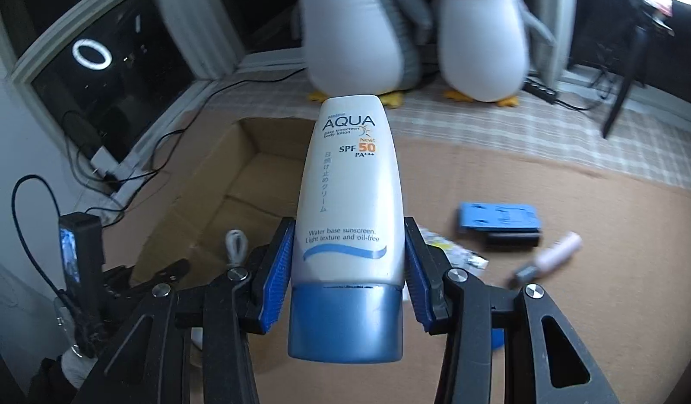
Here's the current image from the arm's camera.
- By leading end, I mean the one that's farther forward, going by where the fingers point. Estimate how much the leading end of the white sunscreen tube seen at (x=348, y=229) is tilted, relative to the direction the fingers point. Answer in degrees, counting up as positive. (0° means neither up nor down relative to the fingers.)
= 39
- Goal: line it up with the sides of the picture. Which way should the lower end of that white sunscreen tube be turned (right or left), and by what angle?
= Turn it 1 deg right
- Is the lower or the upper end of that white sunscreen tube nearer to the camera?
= Lower
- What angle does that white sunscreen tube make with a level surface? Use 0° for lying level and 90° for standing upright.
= 6 deg
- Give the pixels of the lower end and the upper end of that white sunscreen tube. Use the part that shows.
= (x=346, y=363) and (x=350, y=94)
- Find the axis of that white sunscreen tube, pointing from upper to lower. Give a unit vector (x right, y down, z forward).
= x=-0.02, y=0.90, z=-0.44
